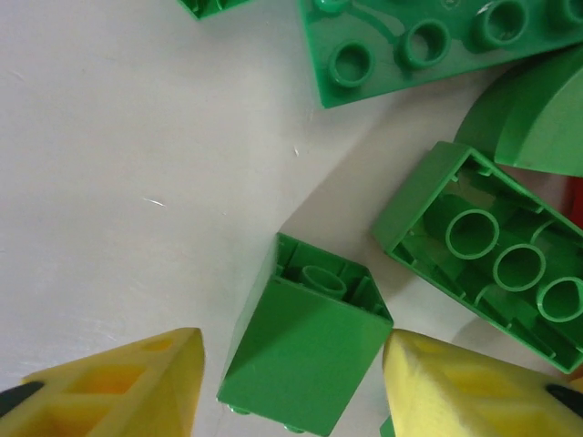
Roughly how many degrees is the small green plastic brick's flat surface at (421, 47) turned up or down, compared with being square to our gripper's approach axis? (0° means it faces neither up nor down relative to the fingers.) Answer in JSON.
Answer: {"direction": "up", "degrees": 7}
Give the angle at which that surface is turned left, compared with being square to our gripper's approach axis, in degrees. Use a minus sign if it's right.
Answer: 1
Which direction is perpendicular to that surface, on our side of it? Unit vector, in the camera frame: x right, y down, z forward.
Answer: x=-0.03, y=0.34, z=-0.94
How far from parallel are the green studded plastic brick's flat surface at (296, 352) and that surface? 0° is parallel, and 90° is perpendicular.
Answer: 4 degrees.
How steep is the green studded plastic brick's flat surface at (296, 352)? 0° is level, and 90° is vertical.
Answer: 2 degrees.
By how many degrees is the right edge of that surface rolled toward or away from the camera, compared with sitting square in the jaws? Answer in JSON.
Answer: {"direction": "toward", "degrees": 2}
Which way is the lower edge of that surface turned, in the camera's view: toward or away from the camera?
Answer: Away.
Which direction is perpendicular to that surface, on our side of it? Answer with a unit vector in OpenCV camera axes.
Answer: x=-0.04, y=0.27, z=-0.96
